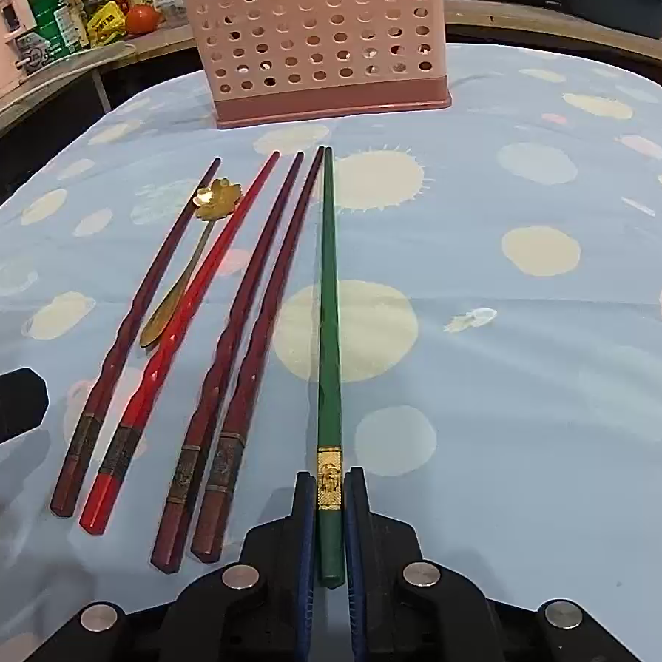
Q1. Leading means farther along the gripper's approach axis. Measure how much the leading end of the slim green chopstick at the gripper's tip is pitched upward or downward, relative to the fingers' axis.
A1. 36 degrees up.

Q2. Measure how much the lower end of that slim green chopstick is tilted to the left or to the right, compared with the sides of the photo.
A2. 0 degrees.

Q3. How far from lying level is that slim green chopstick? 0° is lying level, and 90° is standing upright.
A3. 2 degrees.

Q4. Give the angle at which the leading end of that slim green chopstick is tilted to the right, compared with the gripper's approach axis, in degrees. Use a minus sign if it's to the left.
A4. -1

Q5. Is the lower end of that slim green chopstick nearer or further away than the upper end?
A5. Nearer.

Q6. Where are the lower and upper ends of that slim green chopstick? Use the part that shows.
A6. (330, 589) and (327, 147)

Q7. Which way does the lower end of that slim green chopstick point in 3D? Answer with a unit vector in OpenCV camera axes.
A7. x=0.01, y=0.71, z=-0.70

